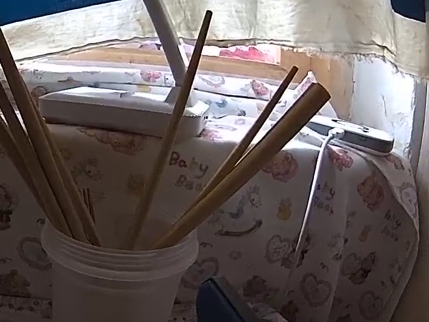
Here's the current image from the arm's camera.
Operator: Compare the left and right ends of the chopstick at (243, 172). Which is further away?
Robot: Left.
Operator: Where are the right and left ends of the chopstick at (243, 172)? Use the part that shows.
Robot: (323, 86) and (155, 252)
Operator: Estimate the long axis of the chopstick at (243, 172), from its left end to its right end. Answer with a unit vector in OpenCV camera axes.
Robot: x=0.63, y=-0.64, z=-0.43
